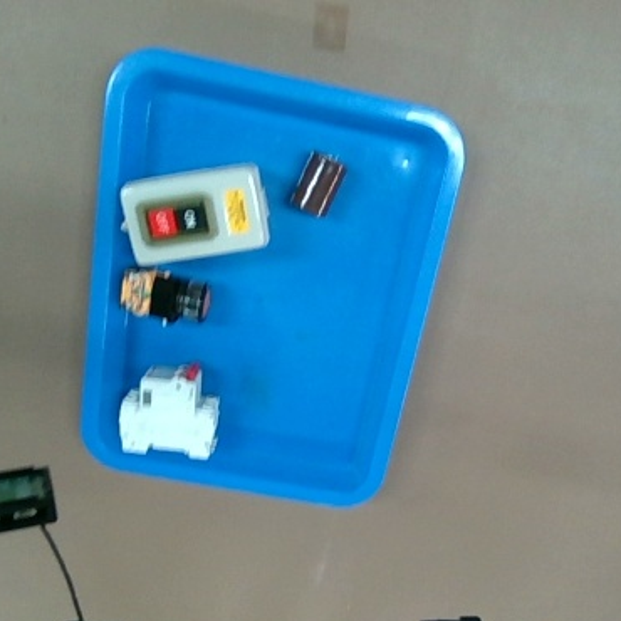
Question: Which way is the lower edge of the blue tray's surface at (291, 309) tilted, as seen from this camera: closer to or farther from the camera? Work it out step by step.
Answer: Normal (right, down, forward): [0.01, 0.23, -0.97]
Result: farther

